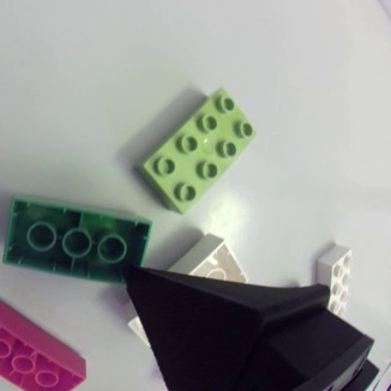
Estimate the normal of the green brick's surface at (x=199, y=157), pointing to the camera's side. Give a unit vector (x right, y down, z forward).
(0.44, 0.07, -0.90)

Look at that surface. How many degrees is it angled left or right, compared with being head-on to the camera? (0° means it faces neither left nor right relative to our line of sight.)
Right by 27 deg.

